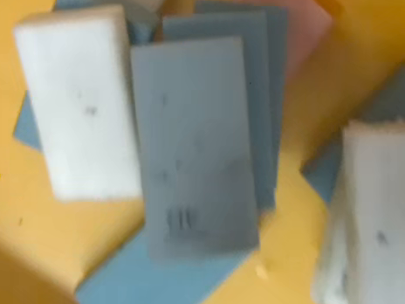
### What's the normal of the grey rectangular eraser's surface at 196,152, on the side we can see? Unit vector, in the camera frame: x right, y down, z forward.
[-0.09, 0.18, -0.98]

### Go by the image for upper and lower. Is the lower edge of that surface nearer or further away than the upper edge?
further away

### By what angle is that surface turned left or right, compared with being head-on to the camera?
left by 6°

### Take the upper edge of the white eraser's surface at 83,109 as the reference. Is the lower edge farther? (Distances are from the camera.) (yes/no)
yes

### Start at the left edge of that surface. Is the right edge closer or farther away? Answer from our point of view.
closer

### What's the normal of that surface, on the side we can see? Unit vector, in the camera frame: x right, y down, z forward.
[-0.19, 0.47, -0.86]

